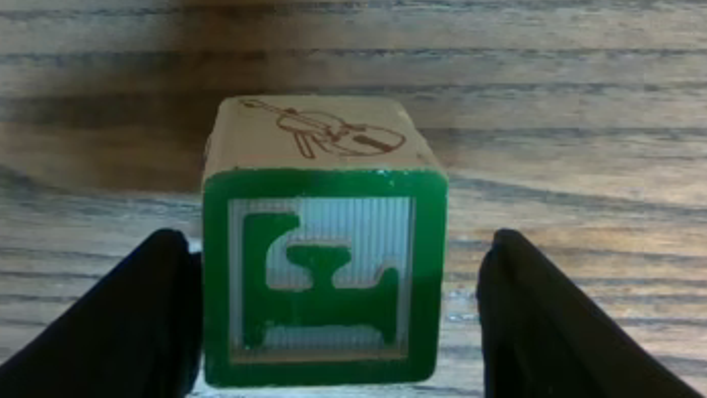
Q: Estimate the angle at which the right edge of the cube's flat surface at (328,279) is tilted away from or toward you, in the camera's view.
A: Away from me by 7°.
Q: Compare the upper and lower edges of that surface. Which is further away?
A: The lower edge.
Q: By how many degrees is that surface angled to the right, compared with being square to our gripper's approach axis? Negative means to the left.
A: 6
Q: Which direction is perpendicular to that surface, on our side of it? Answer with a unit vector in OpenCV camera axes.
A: [0.14, 0.35, -0.93]
